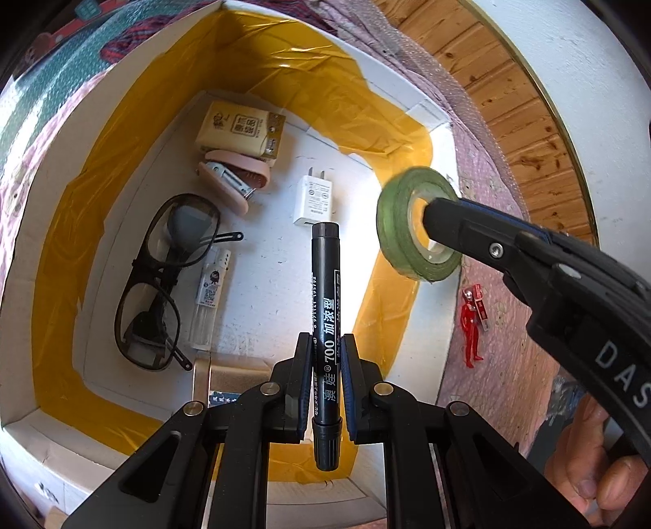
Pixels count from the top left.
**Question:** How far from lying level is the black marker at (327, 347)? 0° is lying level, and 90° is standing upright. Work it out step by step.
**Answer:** Ends: upper (325, 222); lower (328, 471)
Axis, lower to upper (right, down, forward): x=-0.01, y=-0.98, z=0.18
Up: x=0.44, y=-0.15, z=-0.88
Result: 1 degree

